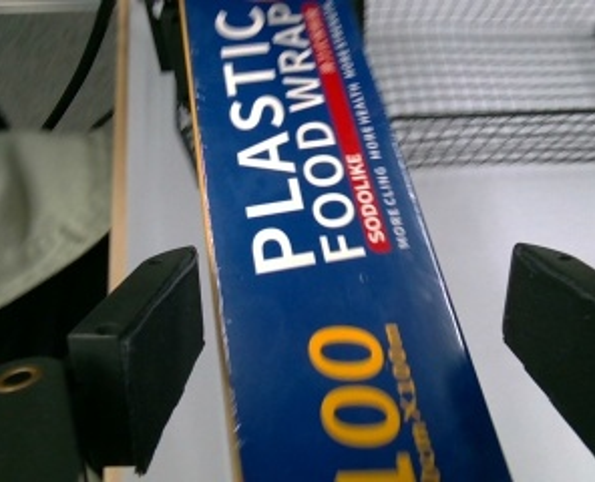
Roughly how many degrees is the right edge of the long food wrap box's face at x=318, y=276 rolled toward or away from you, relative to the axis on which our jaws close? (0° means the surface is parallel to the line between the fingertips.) 1° away.
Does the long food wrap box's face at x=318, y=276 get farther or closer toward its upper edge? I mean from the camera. Farther.
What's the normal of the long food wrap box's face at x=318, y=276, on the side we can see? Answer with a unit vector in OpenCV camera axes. [-0.02, -0.38, -0.93]
